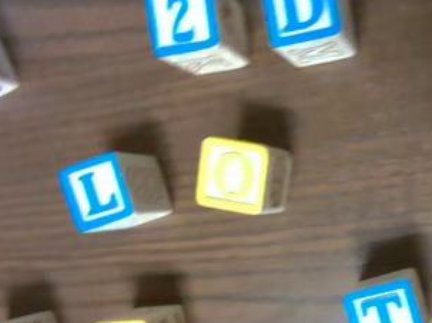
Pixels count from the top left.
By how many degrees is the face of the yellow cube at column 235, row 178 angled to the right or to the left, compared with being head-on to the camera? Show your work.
Normal (right, down, forward): (-0.45, -0.05, -0.89)
Result: 25 degrees to the left.
